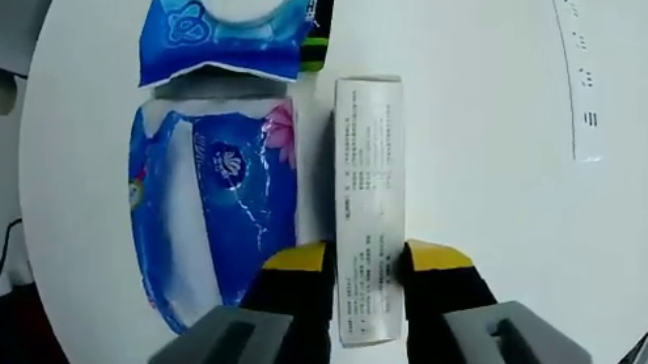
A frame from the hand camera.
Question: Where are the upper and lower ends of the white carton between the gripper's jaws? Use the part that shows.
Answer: column 368, row 77 and column 369, row 345

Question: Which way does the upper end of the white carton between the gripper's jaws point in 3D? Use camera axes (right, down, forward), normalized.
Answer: x=0.00, y=-1.00, z=-0.06

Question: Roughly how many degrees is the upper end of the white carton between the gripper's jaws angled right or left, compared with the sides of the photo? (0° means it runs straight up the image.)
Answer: 0°.

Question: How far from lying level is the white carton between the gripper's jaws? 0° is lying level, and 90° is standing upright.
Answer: 1°.

